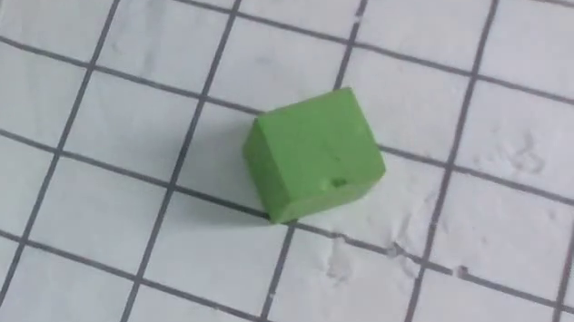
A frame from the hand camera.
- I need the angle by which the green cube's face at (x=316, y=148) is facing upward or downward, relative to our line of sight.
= 20° up.
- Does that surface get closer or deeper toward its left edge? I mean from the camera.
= Closer.
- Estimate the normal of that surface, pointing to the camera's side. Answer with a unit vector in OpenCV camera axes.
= [0.17, -0.32, -0.93]
